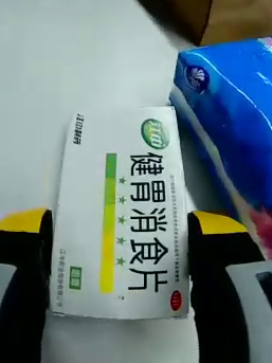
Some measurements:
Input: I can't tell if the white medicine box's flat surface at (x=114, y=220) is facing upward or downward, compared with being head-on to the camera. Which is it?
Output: up
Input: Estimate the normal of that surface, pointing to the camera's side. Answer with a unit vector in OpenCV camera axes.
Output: x=0.01, y=-0.37, z=-0.93
